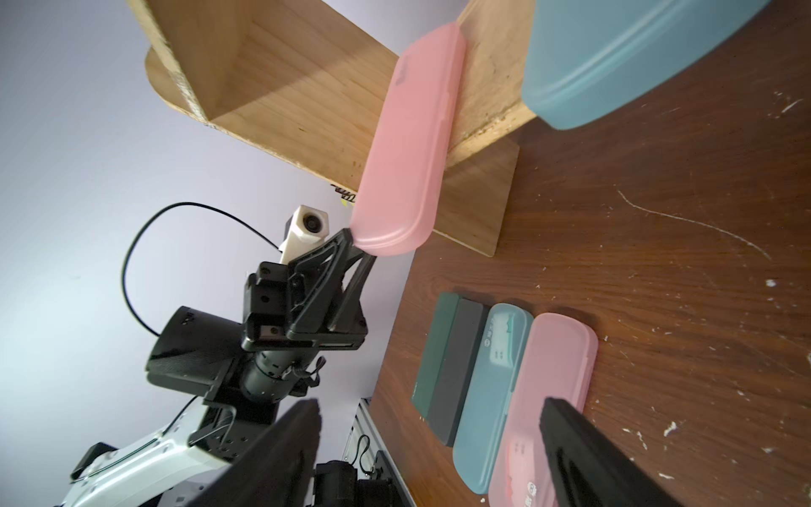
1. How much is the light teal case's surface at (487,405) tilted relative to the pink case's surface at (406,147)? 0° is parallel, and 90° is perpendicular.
17 deg
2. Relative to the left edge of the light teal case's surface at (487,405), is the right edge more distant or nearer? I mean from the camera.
nearer
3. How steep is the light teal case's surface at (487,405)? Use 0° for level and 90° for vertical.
3 deg
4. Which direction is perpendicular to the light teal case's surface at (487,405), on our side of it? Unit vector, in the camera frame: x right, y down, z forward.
(-0.86, -0.33, -0.38)
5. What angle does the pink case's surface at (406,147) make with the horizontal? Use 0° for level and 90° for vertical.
20 deg
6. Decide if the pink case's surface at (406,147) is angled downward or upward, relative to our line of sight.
upward
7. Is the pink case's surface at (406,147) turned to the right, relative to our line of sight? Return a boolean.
false
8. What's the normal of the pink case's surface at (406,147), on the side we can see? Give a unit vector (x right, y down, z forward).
(-0.69, -0.37, -0.63)
